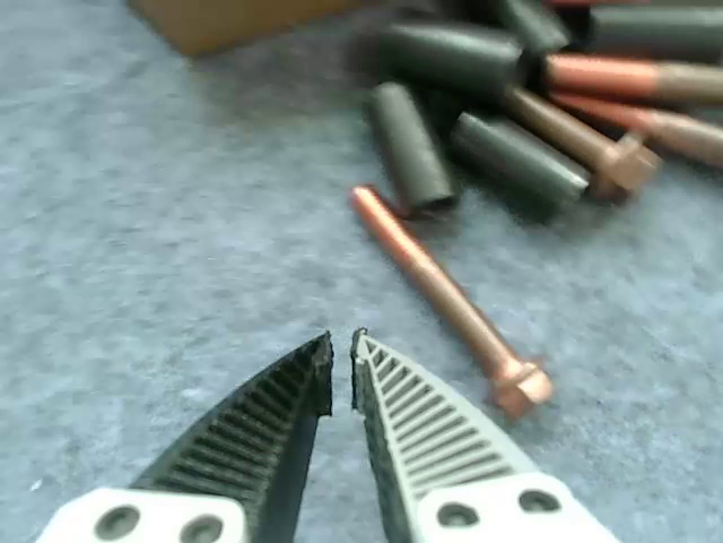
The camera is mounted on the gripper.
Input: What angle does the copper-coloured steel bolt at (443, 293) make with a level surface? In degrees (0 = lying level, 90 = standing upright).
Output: 5°.
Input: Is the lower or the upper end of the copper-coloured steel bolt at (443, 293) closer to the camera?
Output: The lower end.
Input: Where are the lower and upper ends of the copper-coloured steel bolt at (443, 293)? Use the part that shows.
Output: (539, 406) and (354, 189)
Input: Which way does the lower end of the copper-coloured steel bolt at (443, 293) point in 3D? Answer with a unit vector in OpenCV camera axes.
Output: (0.60, 0.74, -0.29)
